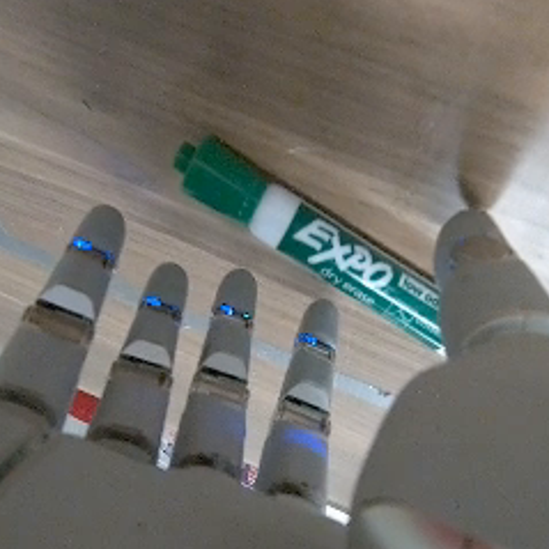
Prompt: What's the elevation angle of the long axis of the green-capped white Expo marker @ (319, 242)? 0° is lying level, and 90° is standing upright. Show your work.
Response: Ends: right (454, 330); left (179, 150)
Axis, left to right (right, down, forward): x=0.86, y=0.50, z=0.00
Up: x=-0.39, y=0.76, z=-0.52
Result: 3 deg

